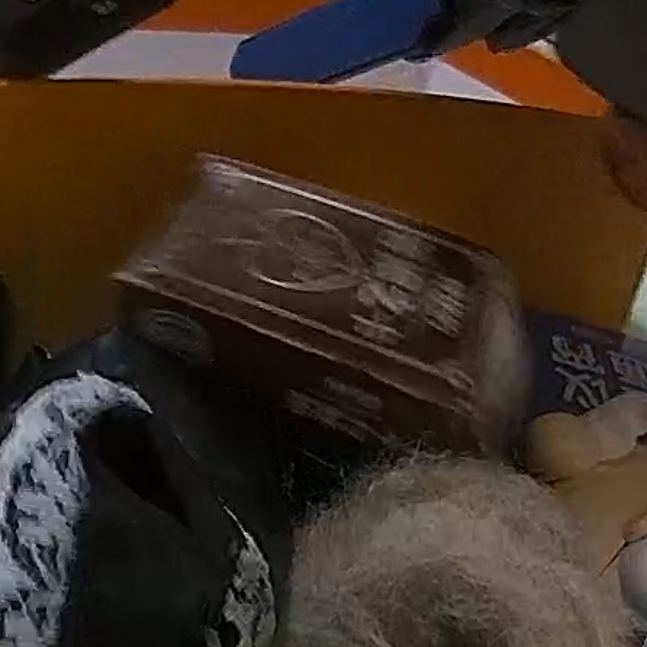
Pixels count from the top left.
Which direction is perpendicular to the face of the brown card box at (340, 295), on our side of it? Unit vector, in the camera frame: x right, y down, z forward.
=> [0.17, -0.73, -0.67]
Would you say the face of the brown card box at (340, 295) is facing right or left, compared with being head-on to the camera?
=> right
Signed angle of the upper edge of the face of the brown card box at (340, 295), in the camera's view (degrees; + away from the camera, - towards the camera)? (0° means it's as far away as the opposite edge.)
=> 49
